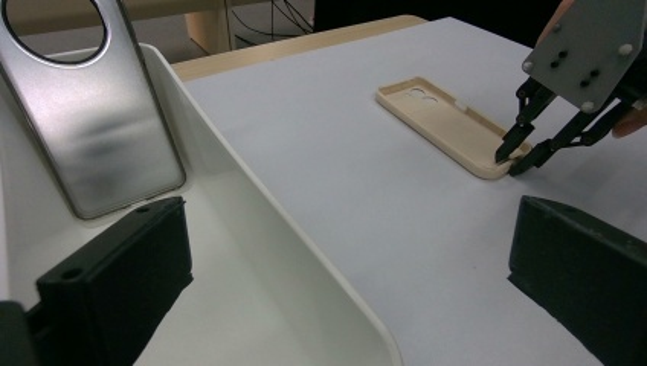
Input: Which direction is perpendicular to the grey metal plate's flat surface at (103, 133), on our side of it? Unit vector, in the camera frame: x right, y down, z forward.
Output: x=0.54, y=0.17, z=-0.82
